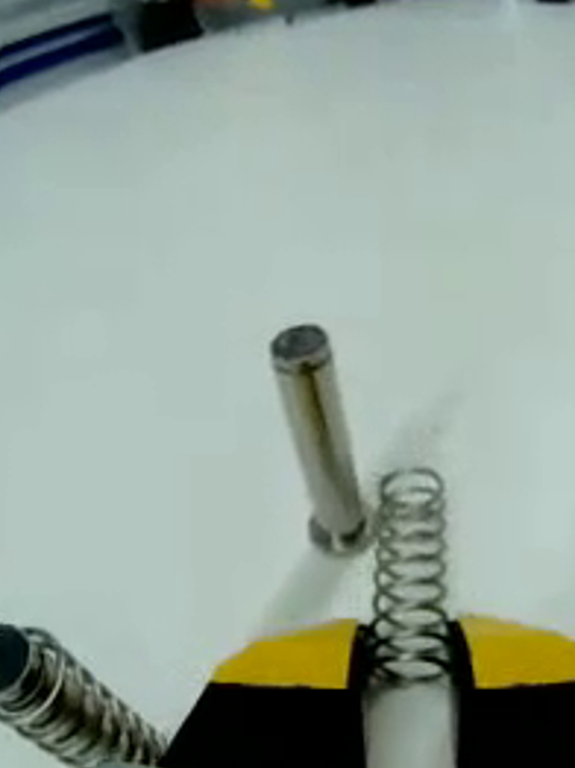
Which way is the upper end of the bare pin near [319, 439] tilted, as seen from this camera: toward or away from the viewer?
Toward

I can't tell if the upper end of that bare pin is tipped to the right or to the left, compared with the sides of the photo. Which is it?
Left

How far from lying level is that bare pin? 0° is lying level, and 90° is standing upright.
88 deg

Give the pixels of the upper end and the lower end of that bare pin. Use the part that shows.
[294, 326] and [346, 552]

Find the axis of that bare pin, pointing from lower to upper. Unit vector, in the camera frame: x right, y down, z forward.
[-0.18, -0.75, -0.64]

